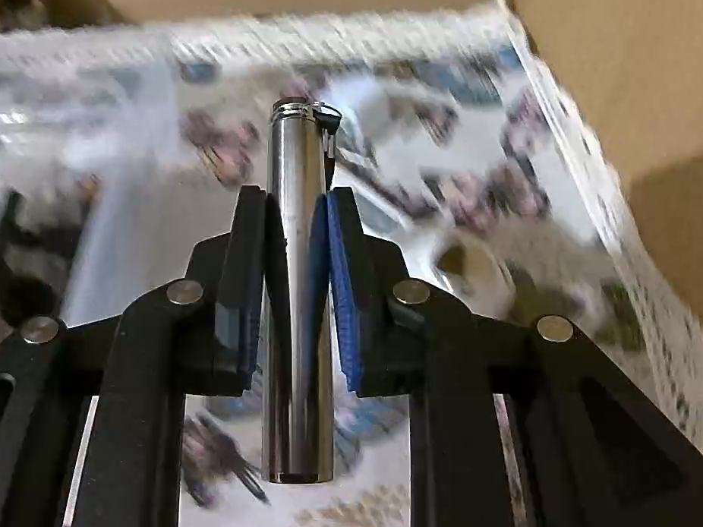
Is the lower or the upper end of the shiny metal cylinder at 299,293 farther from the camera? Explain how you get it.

Ends: upper 301,99; lower 296,482
Axis, lower to upper (right, down, forward): (-0.04, -0.96, 0.27)
Result: The upper end.

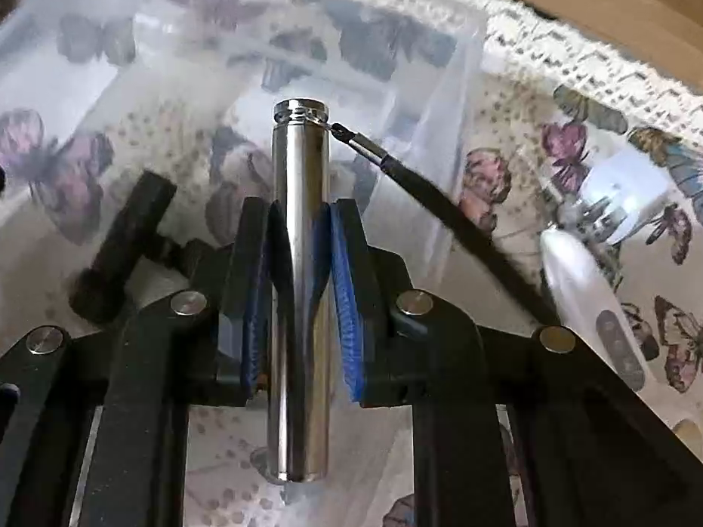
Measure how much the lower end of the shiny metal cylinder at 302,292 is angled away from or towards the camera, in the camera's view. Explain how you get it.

Ends: lower 298,482; upper 304,99
Axis, upper to lower (right, down, forward): (0.02, 0.99, -0.13)
Result: Towards the camera by 5°.

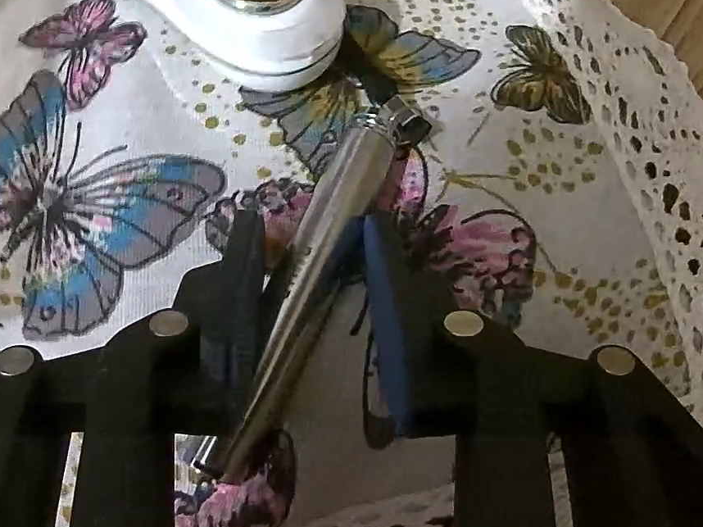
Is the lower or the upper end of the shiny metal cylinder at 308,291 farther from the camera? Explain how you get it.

Ends: upper 378,92; lower 231,484
Axis, lower to upper (right, down, forward): (0.30, -0.91, 0.28)
Result: The upper end.

